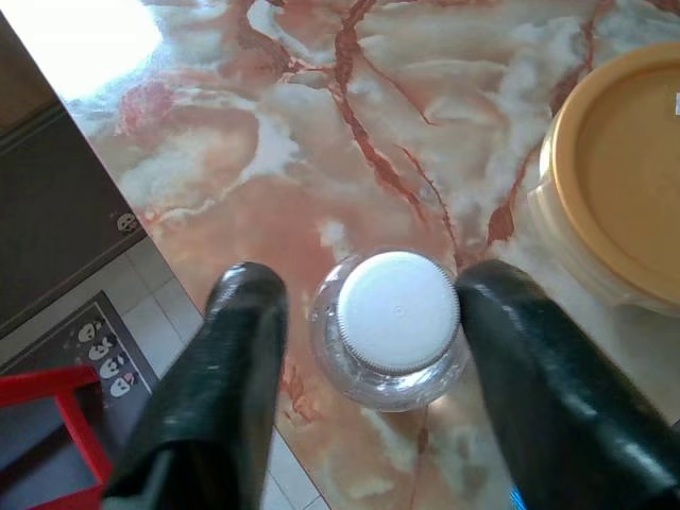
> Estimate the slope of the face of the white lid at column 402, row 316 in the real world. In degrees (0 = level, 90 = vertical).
2 deg
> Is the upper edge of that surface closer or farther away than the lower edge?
Farther away
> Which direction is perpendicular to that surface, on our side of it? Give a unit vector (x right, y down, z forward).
[-0.10, -0.32, -0.94]
